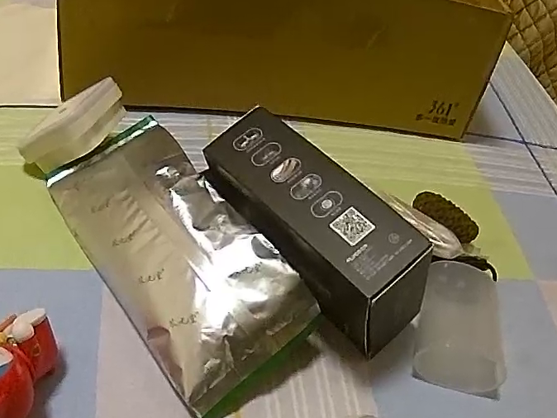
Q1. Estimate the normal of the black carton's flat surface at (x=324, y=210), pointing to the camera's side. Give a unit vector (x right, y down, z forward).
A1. (-0.12, -0.55, -0.83)

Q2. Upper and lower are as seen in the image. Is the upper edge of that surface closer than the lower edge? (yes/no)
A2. no

